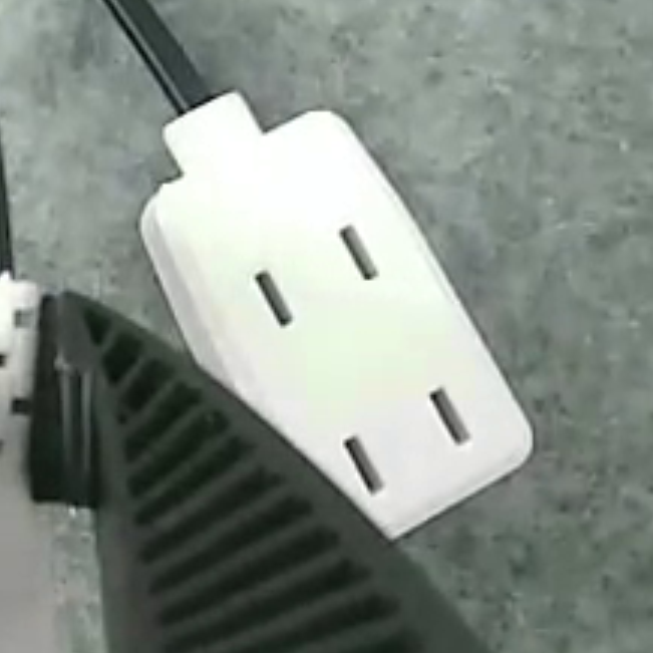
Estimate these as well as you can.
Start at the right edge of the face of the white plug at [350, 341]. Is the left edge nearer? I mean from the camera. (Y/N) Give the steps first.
Normal (right, down, forward): x=0.23, y=-0.13, z=-0.96
Result: Y
